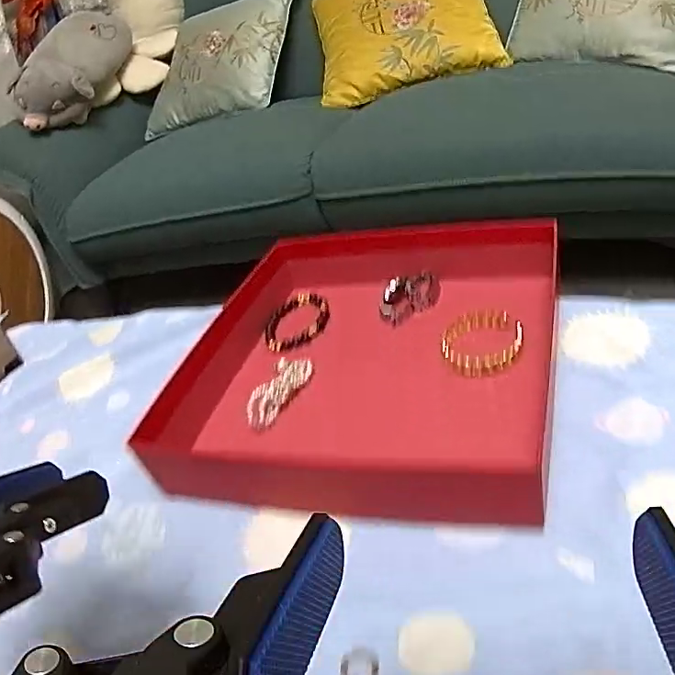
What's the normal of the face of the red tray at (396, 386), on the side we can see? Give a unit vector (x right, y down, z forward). x=-0.28, y=-0.78, z=-0.56
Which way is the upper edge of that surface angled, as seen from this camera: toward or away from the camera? Away
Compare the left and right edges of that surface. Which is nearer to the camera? Right
